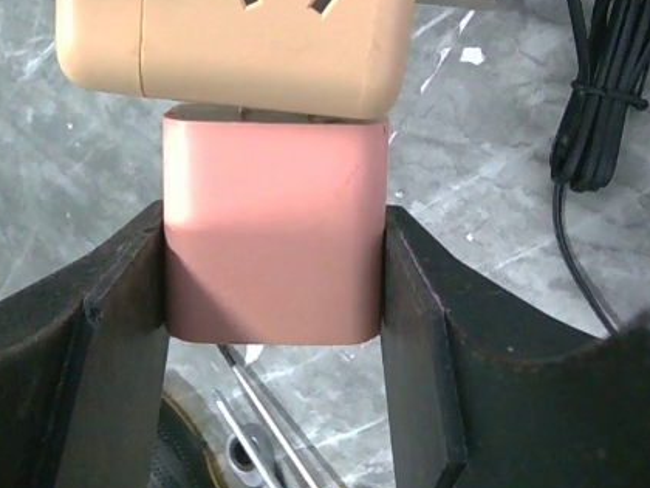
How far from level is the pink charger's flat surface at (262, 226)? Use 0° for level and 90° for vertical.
34°

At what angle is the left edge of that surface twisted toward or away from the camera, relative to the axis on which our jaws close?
0°

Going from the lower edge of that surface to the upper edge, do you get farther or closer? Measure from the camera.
closer

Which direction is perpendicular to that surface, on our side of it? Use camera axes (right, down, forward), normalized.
[0.02, 0.29, -0.96]

